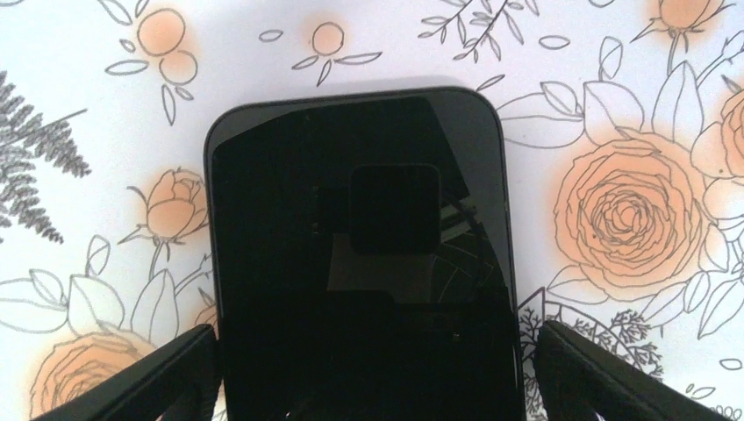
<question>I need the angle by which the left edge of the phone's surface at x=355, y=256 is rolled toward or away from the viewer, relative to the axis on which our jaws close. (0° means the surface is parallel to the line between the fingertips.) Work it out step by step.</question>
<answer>Normal (right, down, forward): x=0.00, y=0.04, z=-1.00
Line between the fingertips: x=1.00, y=-0.01, z=-0.04
Result: 2 degrees toward the viewer</answer>
